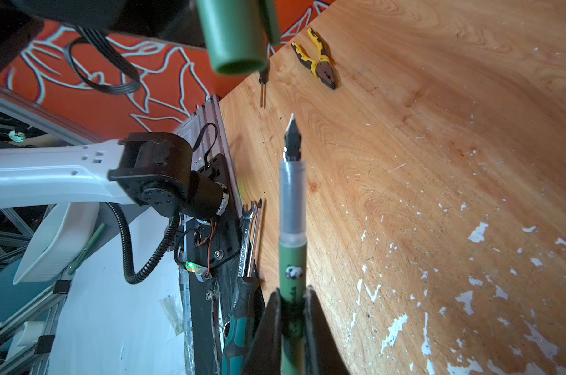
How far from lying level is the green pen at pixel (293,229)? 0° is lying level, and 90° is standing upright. 31 degrees
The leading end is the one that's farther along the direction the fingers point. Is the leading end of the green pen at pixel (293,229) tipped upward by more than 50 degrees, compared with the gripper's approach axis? yep
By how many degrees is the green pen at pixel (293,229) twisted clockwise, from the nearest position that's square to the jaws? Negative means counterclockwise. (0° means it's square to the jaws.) 0
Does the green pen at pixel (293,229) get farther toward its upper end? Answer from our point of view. nope
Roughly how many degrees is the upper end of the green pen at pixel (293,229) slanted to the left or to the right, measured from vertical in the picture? 0 degrees
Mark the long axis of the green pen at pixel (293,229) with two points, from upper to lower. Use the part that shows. (293,113) and (292,374)
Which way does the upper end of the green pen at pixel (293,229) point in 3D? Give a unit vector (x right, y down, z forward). x=0.00, y=-0.99, z=-0.15
